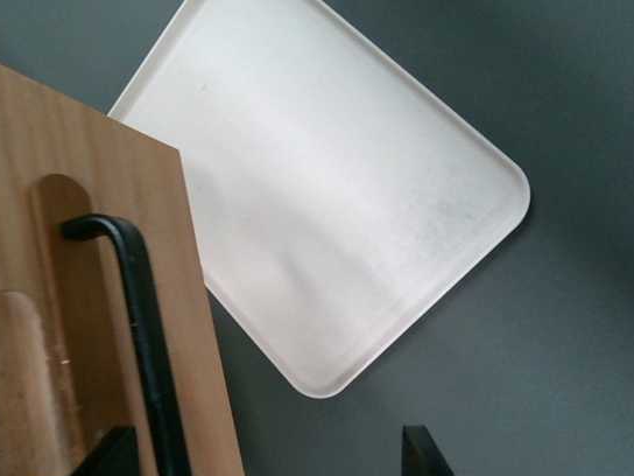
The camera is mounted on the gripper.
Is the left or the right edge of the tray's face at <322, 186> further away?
the left edge

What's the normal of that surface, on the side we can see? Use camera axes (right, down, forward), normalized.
[-0.31, -0.04, -0.95]

